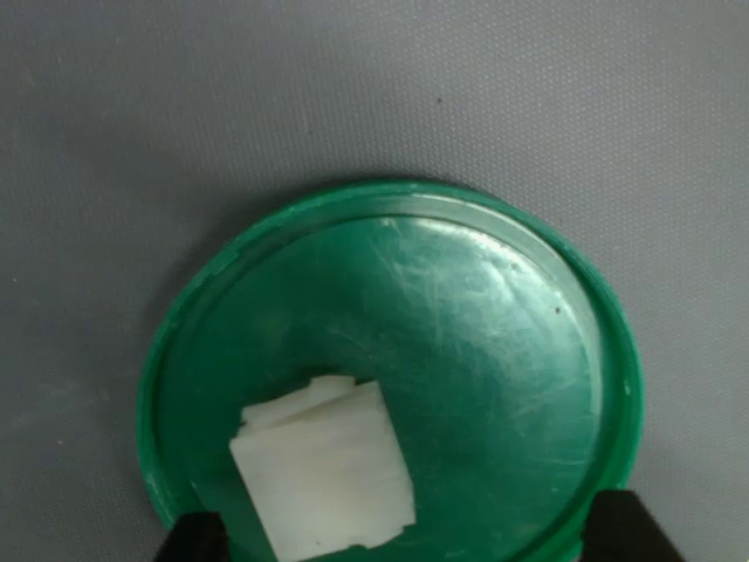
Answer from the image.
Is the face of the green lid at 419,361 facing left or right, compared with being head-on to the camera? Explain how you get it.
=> Normal (right, down, forward): x=0.07, y=0.29, z=-0.95
Result: right
